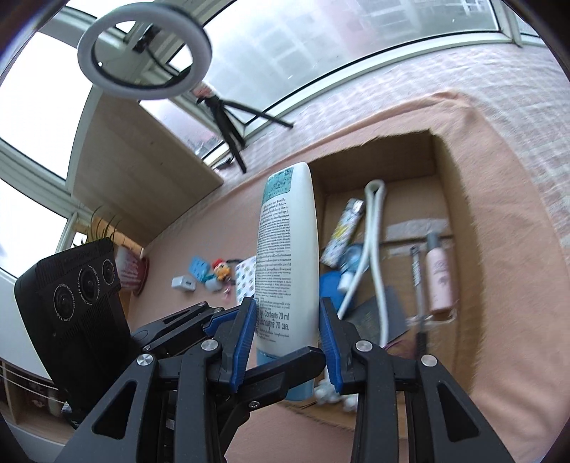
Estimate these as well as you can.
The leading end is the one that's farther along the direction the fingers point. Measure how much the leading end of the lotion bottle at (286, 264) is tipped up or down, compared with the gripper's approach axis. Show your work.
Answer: Ends: upper (288, 161); lower (285, 366)
Axis, lower to upper (right, down, forward): (0.02, -0.97, 0.25)
Fingers: (0.00, -0.19, 0.98)
Result: Up by 64 deg.
